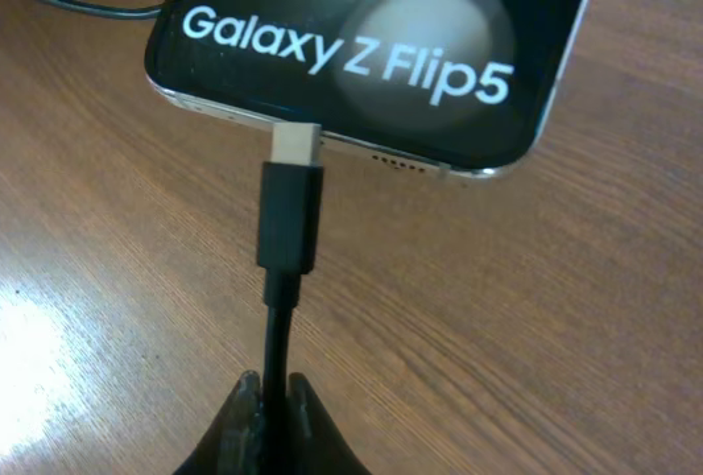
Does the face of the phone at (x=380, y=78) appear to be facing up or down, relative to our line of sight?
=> up
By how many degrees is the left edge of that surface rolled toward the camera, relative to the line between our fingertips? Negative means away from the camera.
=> -13
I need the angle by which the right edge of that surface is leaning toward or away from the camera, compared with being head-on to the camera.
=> toward by 1°
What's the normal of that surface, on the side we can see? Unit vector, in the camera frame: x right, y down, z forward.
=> (-0.07, -0.15, -0.99)
